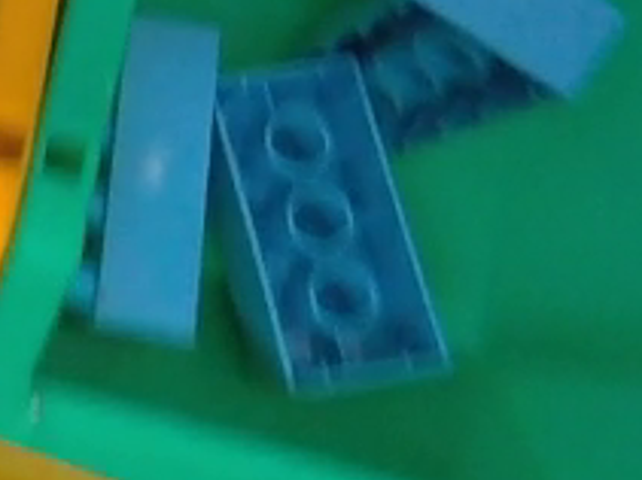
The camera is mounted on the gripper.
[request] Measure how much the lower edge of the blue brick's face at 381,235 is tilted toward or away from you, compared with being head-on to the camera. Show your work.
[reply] Normal (right, down, forward): (0.25, -0.07, -0.97)
Result: toward me by 5 degrees
